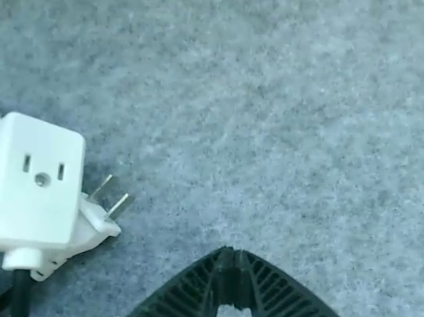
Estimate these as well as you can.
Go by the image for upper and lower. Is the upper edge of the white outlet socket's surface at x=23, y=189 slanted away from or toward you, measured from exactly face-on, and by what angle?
10 deg away.
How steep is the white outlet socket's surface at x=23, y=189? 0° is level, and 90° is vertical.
48 deg.
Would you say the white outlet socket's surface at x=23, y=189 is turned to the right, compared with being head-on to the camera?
Yes.
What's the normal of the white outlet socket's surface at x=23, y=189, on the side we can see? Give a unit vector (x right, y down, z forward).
x=0.64, y=-0.24, z=-0.73
